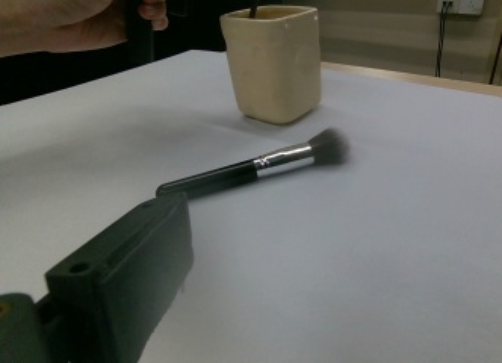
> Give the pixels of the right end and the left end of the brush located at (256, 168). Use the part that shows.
(347, 141) and (157, 197)
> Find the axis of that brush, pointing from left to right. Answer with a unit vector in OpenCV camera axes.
x=0.95, y=-0.29, z=0.06
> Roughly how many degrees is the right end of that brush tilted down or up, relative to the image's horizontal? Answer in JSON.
{"direction": "up", "degrees": 16}
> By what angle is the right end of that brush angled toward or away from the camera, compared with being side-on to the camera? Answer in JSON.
{"direction": "away", "degrees": 6}
